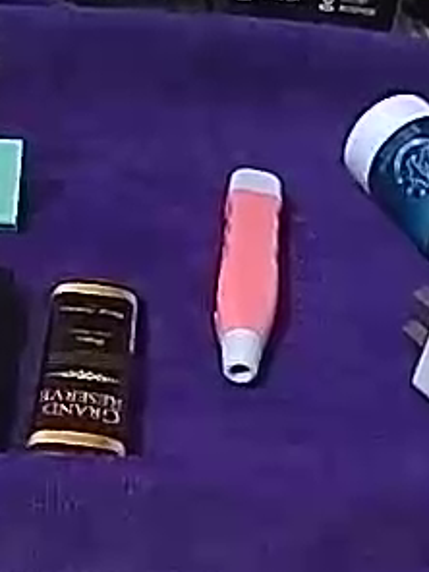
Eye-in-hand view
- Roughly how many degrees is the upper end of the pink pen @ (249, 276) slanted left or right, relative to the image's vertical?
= 4 deg right
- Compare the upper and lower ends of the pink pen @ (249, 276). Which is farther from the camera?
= the upper end
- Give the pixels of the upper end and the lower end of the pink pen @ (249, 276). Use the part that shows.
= (257, 167) and (240, 385)
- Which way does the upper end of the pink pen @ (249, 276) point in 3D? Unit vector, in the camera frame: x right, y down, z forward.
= (0.07, -0.65, 0.75)
